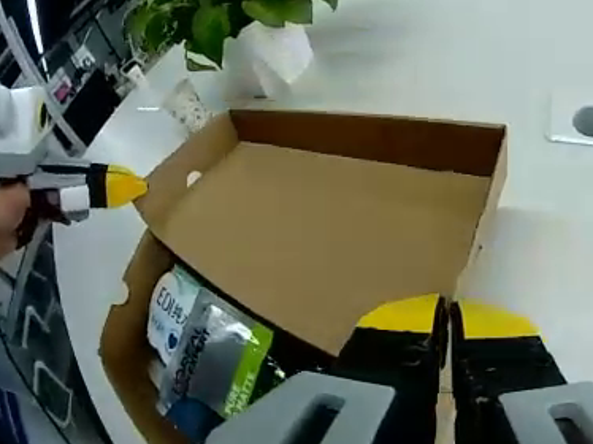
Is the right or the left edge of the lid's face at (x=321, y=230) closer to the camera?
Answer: right
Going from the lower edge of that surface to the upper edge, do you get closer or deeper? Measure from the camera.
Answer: deeper
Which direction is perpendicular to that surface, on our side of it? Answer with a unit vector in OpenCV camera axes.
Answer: (-0.41, -0.65, -0.64)
